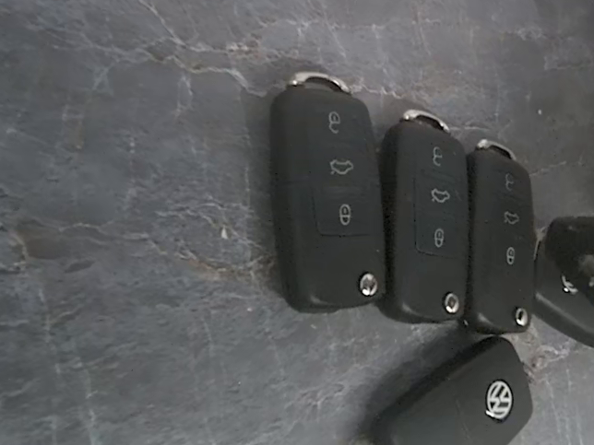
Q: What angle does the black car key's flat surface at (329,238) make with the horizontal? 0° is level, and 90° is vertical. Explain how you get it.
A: Normal (right, down, forward): (0.46, -0.14, -0.88)
Up: (0.45, -0.14, -0.88)
Result: 1 degree.
